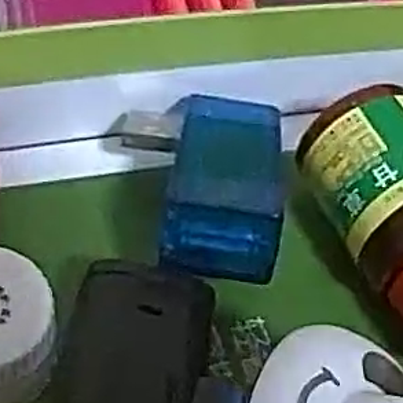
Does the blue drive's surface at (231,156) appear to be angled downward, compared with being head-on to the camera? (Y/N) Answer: N
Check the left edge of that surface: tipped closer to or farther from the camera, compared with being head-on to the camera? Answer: Closer to the camera.
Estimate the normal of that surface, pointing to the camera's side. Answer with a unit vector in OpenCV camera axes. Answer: (0.15, -0.83, -0.53)
